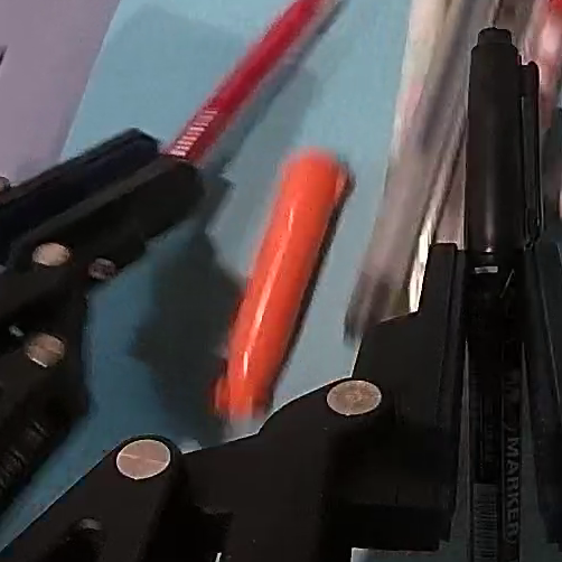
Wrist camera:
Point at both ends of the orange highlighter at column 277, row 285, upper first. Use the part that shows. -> column 322, row 151 and column 236, row 420
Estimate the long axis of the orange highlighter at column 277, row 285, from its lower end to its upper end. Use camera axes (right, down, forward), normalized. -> (0.32, -0.95, 0.00)
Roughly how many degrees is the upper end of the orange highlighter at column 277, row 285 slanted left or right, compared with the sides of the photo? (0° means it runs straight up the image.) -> Right by 18°.
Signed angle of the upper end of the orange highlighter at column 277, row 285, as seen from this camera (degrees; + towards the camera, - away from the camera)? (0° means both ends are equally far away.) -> 0
